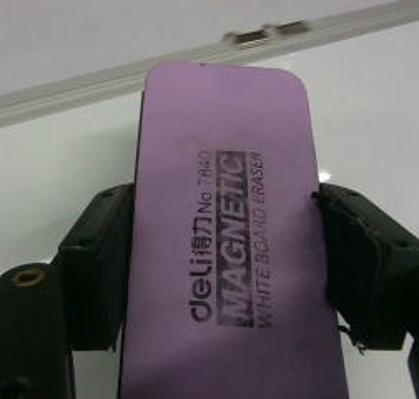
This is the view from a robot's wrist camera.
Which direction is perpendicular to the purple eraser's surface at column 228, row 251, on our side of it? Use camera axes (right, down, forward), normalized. (0.14, -0.41, -0.90)
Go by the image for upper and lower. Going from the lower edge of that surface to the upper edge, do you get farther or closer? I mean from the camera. Farther
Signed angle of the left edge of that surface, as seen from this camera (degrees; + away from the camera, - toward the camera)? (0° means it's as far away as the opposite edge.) -11
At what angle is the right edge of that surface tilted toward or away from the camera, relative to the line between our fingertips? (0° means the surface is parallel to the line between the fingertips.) 6 degrees away from the camera
